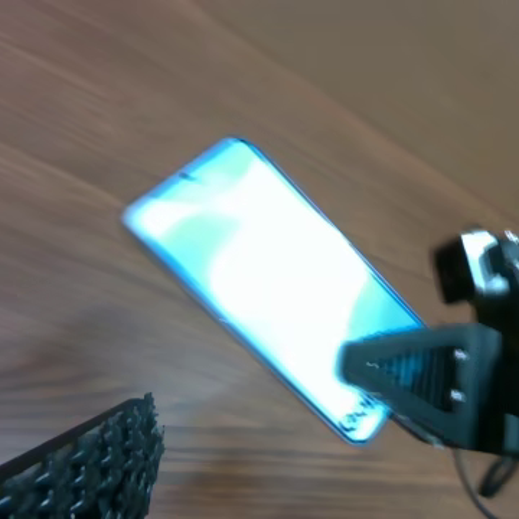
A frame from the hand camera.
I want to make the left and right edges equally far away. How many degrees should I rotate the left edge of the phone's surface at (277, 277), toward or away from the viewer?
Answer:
turn it 16 degrees away from the viewer
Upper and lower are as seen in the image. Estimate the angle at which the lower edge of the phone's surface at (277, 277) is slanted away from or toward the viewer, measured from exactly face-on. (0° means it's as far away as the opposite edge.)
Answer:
13 degrees toward
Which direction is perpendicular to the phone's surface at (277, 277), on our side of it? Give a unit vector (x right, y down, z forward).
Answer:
[0.23, -0.25, -0.94]
